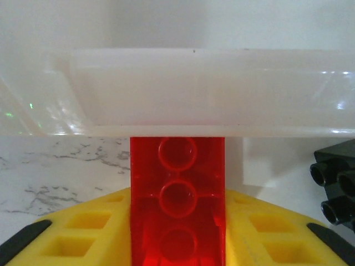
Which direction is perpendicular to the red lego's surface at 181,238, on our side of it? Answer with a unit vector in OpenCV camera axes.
x=-0.02, y=0.03, z=-1.00
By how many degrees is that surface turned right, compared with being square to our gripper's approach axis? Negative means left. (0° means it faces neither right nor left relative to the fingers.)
0
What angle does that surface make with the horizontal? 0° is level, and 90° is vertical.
1°
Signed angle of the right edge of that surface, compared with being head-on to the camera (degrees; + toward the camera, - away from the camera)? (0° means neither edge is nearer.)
0
